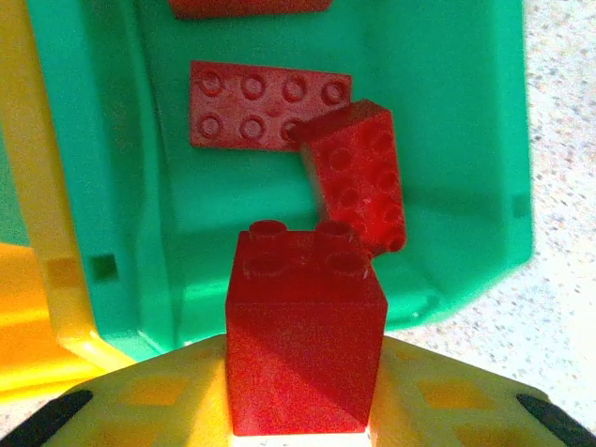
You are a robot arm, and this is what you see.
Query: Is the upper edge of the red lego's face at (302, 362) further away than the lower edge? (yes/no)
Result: No.
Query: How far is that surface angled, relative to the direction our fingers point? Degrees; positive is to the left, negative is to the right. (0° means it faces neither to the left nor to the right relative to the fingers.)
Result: -3
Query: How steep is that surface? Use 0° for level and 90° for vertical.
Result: 15°.
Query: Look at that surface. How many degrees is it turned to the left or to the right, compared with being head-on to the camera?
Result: Right by 4°.
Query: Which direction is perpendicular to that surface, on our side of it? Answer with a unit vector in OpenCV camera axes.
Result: [0.04, 0.37, -0.93]
